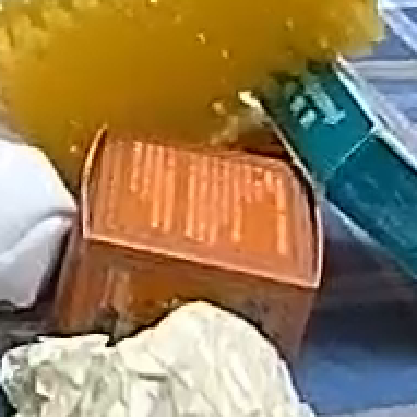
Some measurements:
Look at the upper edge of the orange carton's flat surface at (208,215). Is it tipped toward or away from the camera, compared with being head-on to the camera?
away from the camera
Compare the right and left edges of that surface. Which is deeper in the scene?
the right edge
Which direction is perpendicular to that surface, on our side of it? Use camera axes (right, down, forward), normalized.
[0.22, -0.81, -0.54]
